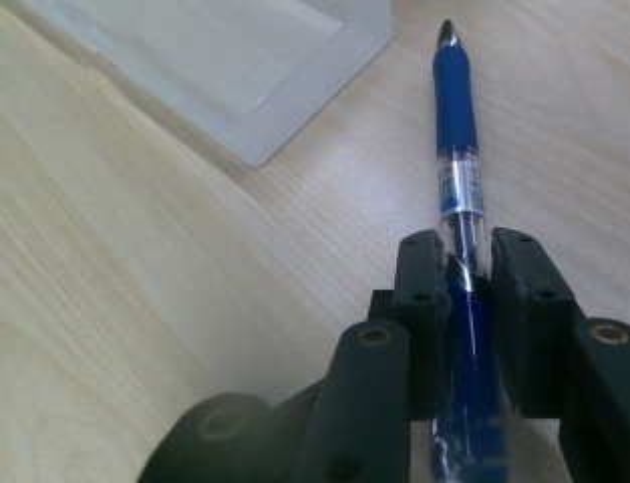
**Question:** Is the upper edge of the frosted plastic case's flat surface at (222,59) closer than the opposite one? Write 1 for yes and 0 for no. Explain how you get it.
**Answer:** Normal (right, down, forward): x=-0.30, y=-0.40, z=-0.87
Result: 0

